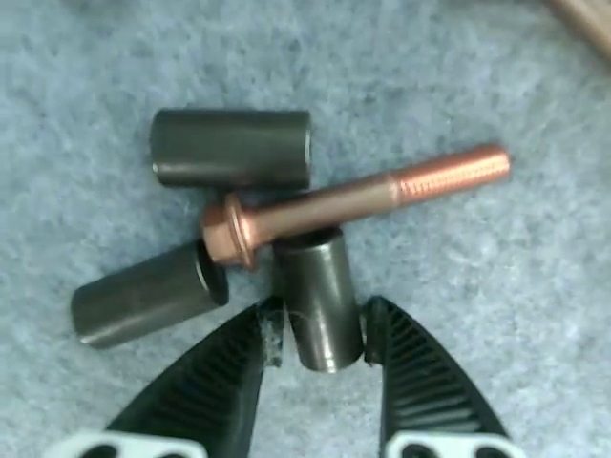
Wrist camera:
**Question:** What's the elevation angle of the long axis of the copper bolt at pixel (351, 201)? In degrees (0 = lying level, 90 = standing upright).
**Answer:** 6°.

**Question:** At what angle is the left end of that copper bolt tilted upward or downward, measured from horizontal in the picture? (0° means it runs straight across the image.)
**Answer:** 16° down.

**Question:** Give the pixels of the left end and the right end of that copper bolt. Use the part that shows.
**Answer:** (204, 241) and (508, 157)

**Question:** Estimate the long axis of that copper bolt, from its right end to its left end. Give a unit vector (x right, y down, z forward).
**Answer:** (-0.96, 0.27, -0.03)

